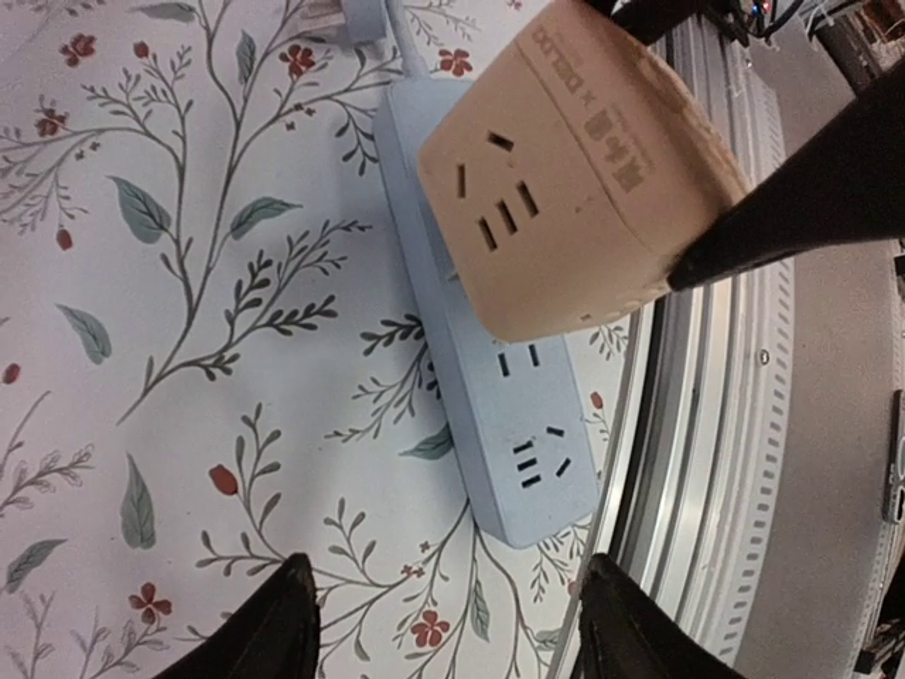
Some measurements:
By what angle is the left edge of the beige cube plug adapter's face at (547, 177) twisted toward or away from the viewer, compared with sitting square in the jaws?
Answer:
away by 48°
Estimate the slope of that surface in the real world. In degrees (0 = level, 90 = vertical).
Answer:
74°
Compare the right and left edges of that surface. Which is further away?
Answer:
left
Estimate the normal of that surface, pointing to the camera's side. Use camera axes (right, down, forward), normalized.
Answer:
x=-0.74, y=0.14, z=-0.66
